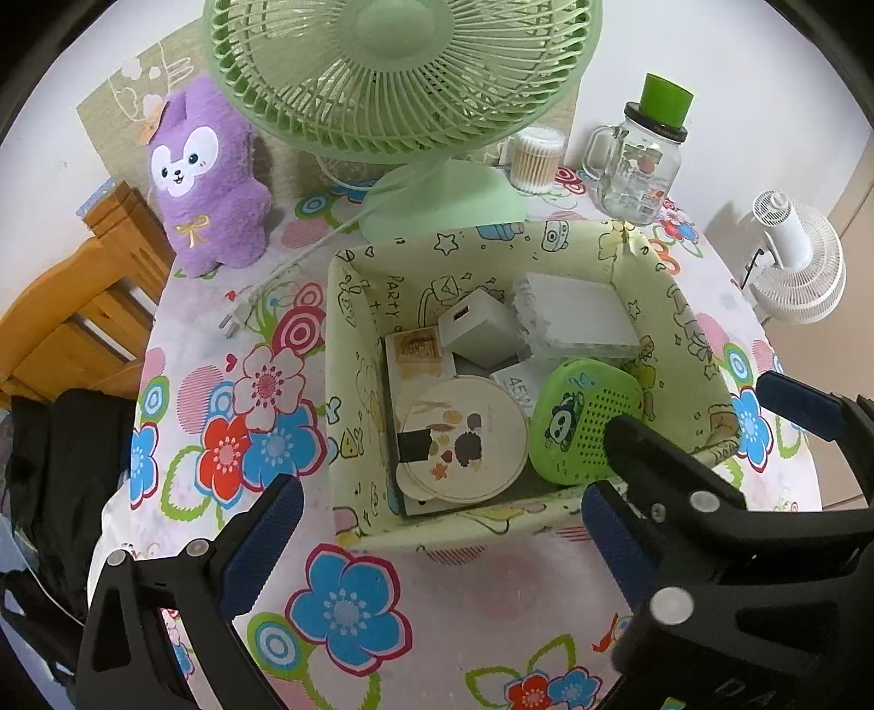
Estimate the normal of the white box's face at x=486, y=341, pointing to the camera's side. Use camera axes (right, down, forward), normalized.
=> (-0.02, 0.75, -0.66)
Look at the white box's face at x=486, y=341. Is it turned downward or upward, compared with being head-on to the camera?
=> Downward
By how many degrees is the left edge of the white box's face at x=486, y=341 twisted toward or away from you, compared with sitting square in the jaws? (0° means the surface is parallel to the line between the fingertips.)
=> Away from me by 1 degree
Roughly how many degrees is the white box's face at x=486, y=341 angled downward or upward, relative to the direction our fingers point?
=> Downward by 38 degrees
